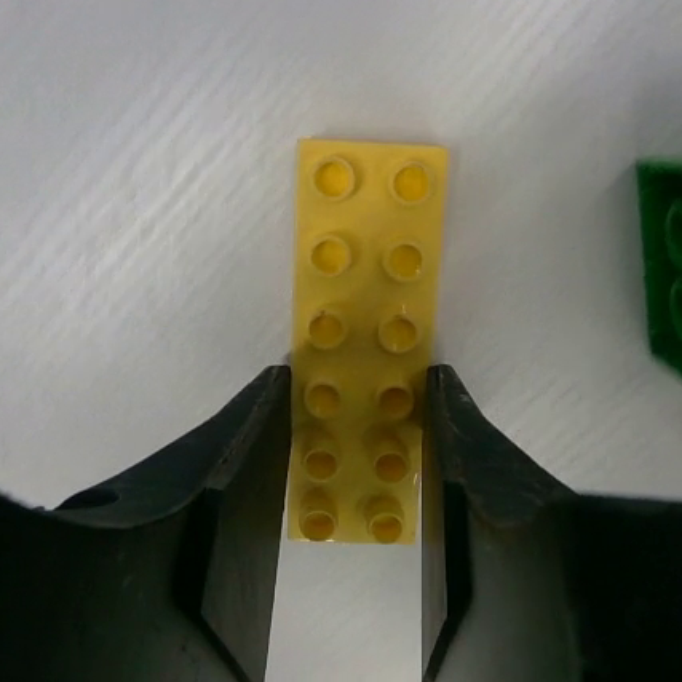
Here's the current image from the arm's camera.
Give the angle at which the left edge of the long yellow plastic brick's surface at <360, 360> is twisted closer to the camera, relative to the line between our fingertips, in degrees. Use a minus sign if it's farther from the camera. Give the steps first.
Normal (right, down, forward): [-0.07, 0.28, -0.96]
Line between the fingertips: [1.00, 0.01, -0.05]
Result: -1
